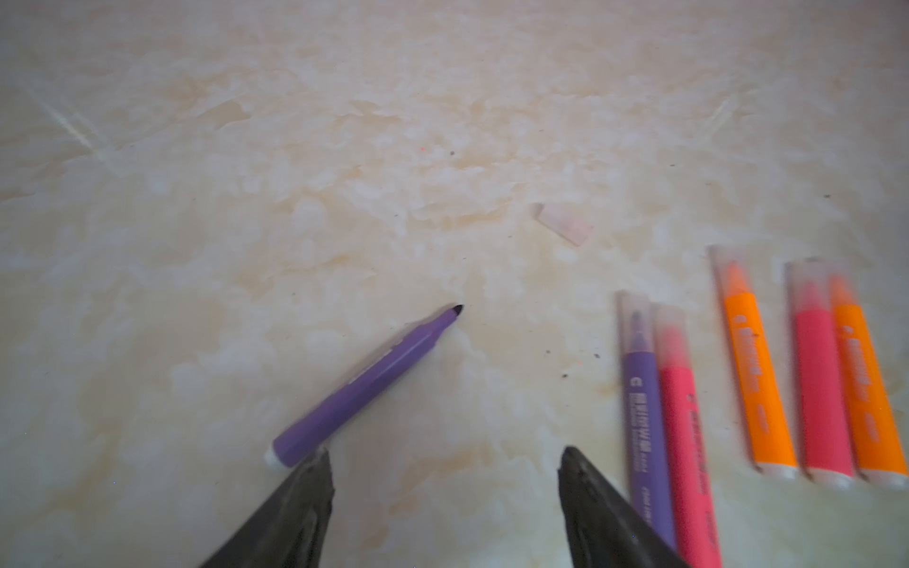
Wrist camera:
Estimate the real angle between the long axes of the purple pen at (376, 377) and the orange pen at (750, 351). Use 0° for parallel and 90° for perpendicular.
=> 37°.
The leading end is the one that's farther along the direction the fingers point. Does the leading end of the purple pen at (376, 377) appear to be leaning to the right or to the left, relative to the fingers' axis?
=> Right.
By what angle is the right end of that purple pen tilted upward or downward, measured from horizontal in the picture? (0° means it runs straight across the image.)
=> Up by 40°.
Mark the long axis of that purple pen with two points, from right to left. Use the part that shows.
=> (462, 305) and (269, 466)
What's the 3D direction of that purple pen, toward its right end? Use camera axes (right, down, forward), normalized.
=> x=0.75, y=-0.55, z=0.37
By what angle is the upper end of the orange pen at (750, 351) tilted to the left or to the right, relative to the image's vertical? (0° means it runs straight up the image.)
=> Left by 14°.
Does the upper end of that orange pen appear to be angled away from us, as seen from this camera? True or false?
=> True.
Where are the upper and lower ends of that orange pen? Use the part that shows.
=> (722, 244) and (783, 478)
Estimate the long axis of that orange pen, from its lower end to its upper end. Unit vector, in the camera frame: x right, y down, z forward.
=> x=0.19, y=-0.85, z=0.49
